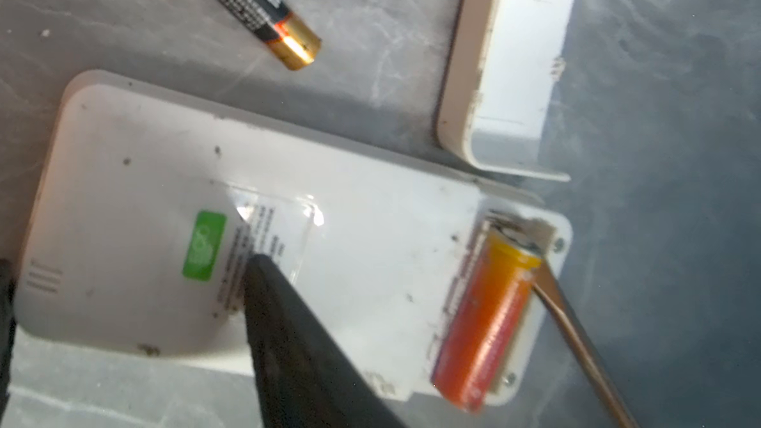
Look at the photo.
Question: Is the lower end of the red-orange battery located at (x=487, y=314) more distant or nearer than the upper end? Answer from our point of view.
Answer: more distant

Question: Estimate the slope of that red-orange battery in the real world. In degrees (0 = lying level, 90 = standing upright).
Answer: 0 degrees

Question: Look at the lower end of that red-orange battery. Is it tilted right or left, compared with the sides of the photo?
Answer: left

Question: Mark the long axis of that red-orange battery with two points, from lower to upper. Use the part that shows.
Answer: (x=456, y=406) and (x=516, y=228)

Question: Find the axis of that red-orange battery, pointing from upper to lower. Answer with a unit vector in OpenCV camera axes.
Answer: [-0.36, 0.91, 0.21]

